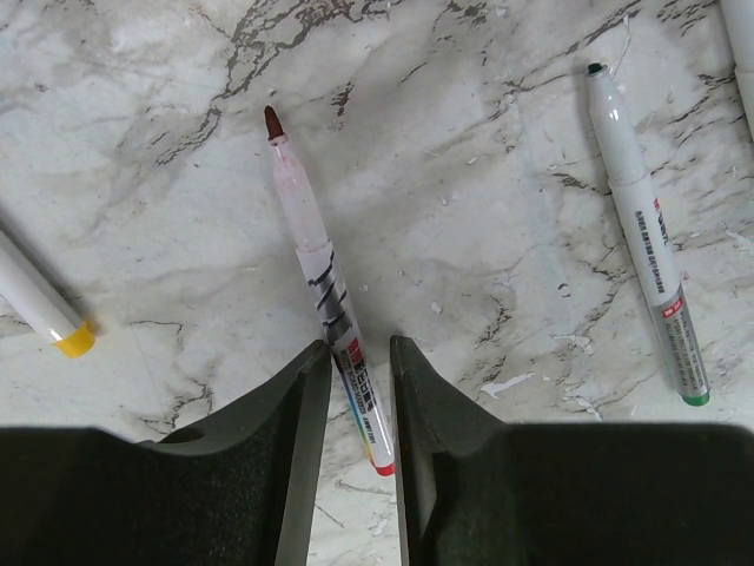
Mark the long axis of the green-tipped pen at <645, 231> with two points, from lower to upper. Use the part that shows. <699, 405> and <592, 63>
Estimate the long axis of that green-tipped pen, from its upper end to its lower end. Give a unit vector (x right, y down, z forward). (0.52, 0.72, 0.46)
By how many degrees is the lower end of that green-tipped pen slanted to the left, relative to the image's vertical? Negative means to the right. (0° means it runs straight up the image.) -17
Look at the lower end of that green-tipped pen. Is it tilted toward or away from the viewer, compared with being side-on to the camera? Away
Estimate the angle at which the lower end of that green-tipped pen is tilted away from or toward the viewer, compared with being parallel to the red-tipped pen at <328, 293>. 10° away
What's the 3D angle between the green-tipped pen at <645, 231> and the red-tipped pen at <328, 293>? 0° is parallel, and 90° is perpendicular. 18°
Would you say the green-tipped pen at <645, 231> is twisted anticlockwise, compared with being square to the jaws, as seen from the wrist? Yes
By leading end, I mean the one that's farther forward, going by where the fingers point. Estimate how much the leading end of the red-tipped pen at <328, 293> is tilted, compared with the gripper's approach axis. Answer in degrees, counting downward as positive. -70
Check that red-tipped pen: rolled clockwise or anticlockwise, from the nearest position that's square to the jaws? Anticlockwise
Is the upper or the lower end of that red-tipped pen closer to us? Upper
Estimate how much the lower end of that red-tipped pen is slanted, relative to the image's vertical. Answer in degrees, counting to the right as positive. 19
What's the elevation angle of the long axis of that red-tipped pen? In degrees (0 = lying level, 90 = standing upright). 4°
